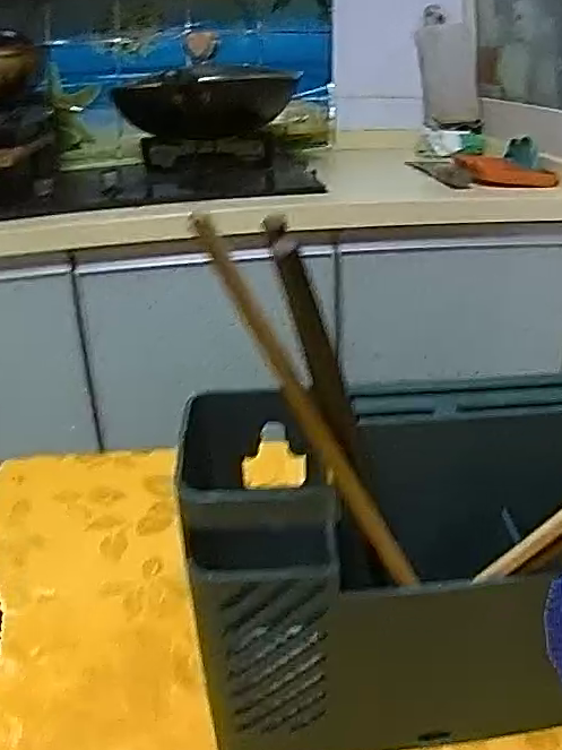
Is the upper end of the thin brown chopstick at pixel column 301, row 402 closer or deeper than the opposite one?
closer
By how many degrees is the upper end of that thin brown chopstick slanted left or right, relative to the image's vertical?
30 degrees left
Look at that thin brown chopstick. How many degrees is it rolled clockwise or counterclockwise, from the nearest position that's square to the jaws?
29 degrees counterclockwise
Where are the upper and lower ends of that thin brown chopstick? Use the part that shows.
column 194, row 215 and column 408, row 589
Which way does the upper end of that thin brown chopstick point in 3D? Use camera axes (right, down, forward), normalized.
(-0.44, -0.77, -0.46)
